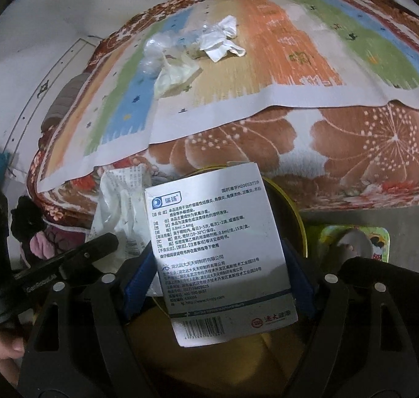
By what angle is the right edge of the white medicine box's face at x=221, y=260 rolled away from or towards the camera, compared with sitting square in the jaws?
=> 4 degrees towards.
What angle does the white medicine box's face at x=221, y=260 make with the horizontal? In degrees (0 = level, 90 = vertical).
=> 18 degrees.
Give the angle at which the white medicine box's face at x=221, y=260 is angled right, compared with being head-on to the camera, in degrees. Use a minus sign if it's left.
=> -3
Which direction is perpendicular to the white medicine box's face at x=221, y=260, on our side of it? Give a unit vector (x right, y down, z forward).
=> (-0.11, -0.24, -0.96)
